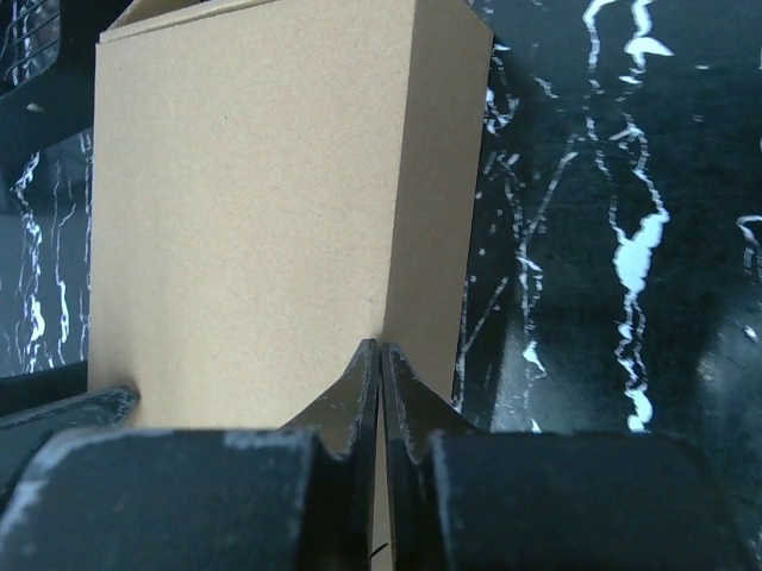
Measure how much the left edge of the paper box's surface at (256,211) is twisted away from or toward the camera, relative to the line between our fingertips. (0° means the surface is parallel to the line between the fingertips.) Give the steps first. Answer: Normal (right, down, forward): x=-0.54, y=0.04, z=-0.84
Line between the fingertips: x=1.00, y=-0.01, z=-0.01
Result: Away from the camera by 32 degrees.
